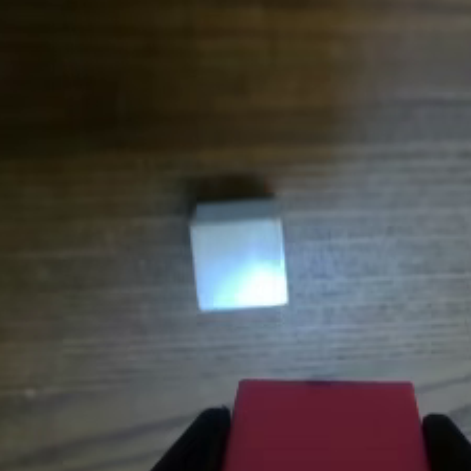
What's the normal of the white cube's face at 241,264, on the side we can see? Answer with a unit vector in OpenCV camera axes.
(-0.11, 0.21, -0.97)
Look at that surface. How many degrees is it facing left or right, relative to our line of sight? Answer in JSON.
{"direction": "left", "degrees": 6}
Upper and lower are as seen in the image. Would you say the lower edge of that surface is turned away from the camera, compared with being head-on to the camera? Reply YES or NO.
YES
